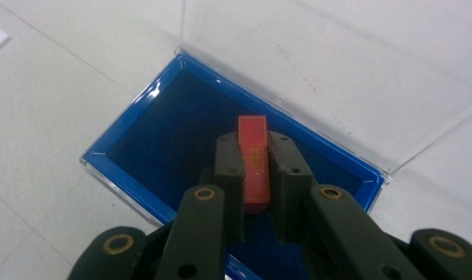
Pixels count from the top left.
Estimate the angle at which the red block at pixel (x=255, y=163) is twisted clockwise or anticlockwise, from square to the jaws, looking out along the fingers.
anticlockwise by 2°
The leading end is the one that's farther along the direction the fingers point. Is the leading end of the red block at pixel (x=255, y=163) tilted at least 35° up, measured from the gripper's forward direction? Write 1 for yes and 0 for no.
1
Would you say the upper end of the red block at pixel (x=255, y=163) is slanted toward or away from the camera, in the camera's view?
away
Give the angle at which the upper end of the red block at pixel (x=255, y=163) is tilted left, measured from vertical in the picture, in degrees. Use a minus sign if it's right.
4
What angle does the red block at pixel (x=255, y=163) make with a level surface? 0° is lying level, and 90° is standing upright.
5°
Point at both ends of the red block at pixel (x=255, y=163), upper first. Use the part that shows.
(x=252, y=115) and (x=259, y=213)
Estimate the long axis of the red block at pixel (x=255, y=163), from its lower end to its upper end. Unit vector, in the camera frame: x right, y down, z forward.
[-0.03, -0.91, 0.42]
